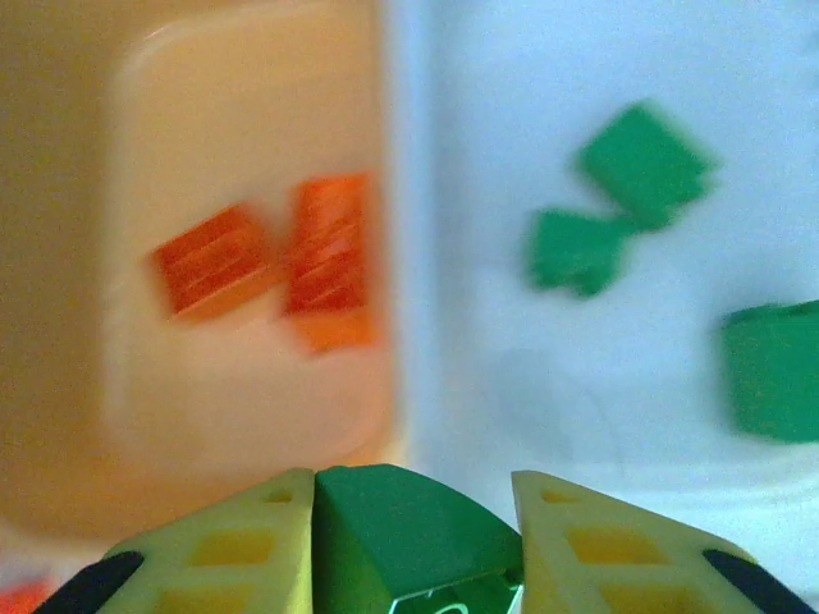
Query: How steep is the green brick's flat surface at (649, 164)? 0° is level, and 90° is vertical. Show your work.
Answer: Normal (right, down, forward): x=-0.15, y=-0.12, z=-0.98
Up: x=-0.18, y=-0.11, z=-0.98
Result: 2 degrees
